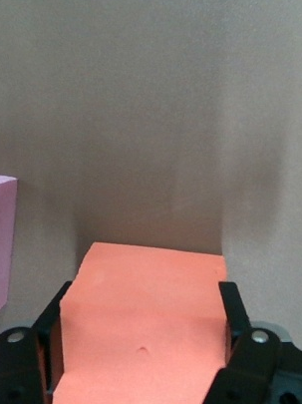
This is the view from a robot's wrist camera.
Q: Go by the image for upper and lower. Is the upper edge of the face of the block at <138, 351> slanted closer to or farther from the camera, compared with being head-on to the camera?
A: closer to the camera
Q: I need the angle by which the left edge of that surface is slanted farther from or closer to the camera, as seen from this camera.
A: farther from the camera by 4°
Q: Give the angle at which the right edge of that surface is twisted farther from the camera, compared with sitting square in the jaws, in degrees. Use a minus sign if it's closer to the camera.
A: 1
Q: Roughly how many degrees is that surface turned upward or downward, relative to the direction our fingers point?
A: downward by 3°
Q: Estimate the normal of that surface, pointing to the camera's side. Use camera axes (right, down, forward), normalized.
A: [-0.04, 0.22, -0.97]
